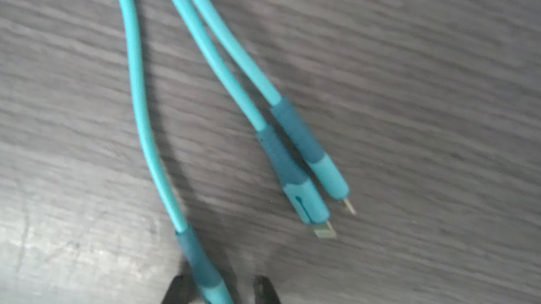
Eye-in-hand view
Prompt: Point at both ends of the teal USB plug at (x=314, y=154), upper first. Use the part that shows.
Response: (x=278, y=101) and (x=355, y=213)

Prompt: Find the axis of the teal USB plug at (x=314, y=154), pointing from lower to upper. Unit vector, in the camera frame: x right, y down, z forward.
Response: (-0.59, -0.76, -0.28)

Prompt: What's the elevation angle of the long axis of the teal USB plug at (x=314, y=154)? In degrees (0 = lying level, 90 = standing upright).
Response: 3°.

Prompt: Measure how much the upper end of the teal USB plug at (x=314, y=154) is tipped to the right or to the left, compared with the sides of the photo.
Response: Left by 35°.

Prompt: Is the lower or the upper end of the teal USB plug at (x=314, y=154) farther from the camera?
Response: Lower.

